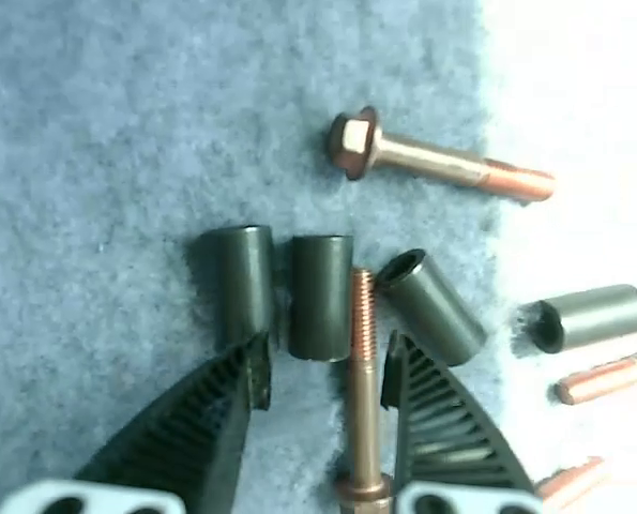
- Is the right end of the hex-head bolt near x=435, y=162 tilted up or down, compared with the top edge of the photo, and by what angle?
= Down by 14 deg
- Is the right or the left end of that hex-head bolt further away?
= Right
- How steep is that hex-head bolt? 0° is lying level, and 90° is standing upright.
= 7 deg
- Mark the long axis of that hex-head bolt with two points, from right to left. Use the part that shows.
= x=553, y=192 and x=327, y=134
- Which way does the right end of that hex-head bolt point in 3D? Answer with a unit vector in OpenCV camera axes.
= x=0.92, y=0.14, z=0.38
